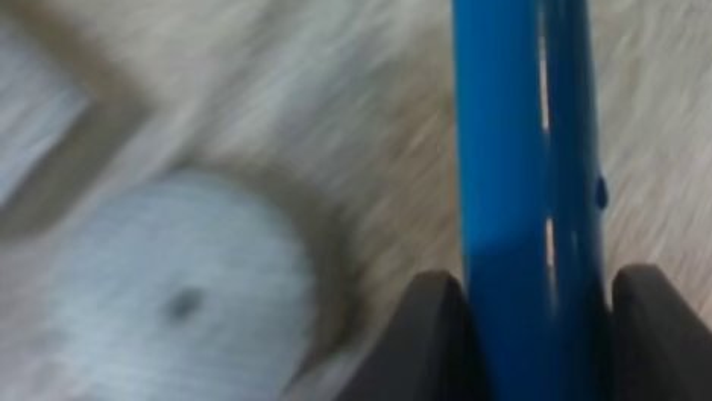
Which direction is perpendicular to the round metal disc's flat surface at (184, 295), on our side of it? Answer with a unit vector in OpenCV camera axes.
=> (-0.27, 0.18, -0.95)
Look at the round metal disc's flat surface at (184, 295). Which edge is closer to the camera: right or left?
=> The right edge.
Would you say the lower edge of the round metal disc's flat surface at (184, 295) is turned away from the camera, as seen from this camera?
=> Yes.
